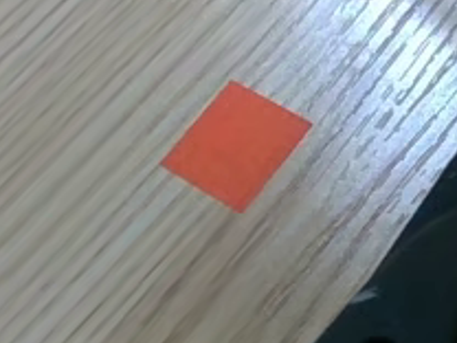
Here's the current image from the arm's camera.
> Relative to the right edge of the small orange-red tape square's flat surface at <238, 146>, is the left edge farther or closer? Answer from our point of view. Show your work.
Normal (right, down, forward): x=-0.39, y=-0.36, z=-0.85
Result: farther
